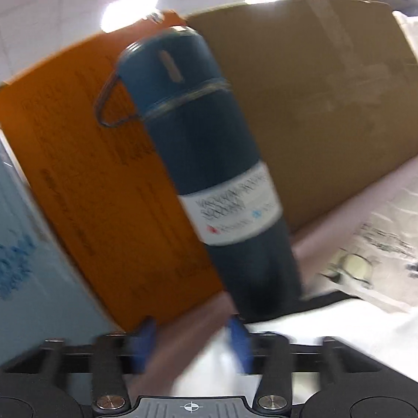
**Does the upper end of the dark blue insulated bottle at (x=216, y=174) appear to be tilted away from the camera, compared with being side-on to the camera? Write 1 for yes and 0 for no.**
0

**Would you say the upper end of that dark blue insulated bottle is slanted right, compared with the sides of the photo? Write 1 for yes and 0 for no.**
0

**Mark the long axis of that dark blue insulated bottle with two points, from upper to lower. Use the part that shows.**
(x=147, y=36) and (x=274, y=319)

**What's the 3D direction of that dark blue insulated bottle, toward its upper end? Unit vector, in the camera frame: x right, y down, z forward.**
x=-0.40, y=-0.87, z=-0.28

